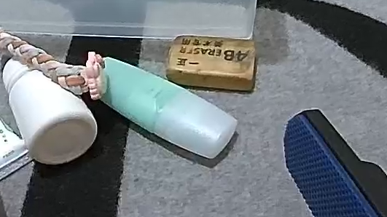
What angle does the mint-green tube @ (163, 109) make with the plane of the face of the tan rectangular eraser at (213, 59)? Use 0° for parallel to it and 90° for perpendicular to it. 3 deg
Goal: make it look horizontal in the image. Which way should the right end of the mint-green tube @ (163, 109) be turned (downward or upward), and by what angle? Turn it up by 29 deg
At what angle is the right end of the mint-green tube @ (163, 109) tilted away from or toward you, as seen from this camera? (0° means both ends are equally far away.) Toward by 21 deg
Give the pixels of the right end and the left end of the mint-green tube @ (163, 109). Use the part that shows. (229, 145) and (96, 71)
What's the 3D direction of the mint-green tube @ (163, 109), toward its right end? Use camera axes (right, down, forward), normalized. x=0.84, y=0.45, z=-0.30
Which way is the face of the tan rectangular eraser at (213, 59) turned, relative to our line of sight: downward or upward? Up
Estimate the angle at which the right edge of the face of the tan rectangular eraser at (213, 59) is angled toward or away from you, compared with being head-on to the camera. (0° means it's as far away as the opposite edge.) 0 deg
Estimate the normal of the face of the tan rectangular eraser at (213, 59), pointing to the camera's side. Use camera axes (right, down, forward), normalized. x=-0.02, y=-0.60, z=-0.80
